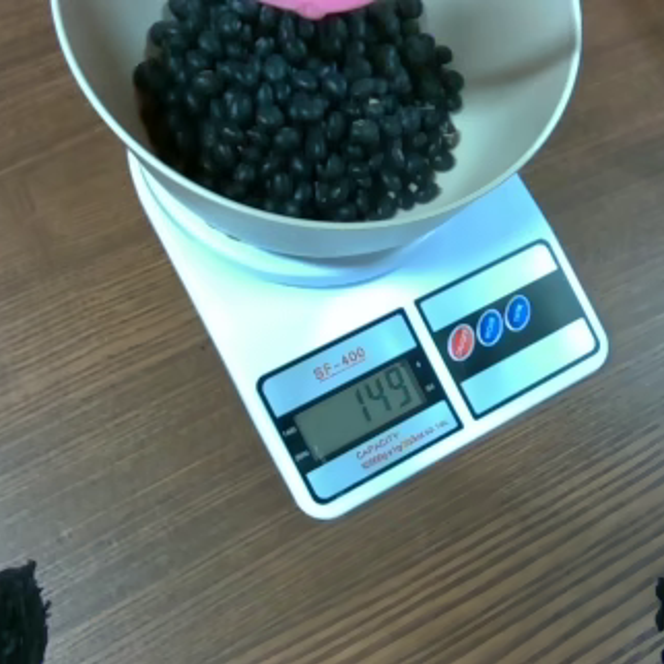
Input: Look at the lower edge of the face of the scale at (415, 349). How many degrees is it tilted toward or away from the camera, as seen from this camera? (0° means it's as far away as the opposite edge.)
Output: Toward the camera by 10°
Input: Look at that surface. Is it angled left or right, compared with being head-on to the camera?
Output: Right
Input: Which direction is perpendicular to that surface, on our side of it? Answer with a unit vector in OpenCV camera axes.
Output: (0.13, -0.19, -0.97)
